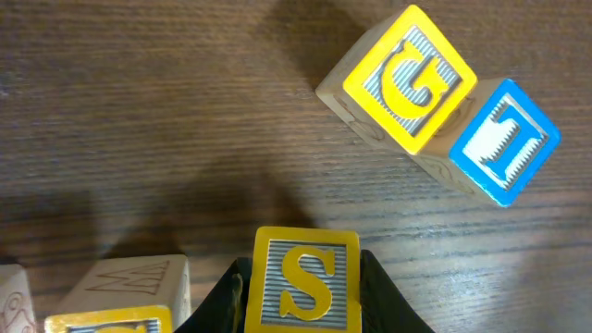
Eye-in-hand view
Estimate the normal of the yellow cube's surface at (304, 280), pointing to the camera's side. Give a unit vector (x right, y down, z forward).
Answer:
x=0.02, y=-0.41, z=-0.91
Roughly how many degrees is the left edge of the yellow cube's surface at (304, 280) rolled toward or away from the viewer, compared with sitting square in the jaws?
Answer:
Toward the viewer by 1°
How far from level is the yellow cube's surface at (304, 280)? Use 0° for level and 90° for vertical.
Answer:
35°
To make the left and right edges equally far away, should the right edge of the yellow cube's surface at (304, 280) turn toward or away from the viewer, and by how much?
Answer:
Turn it toward the viewer by 3°
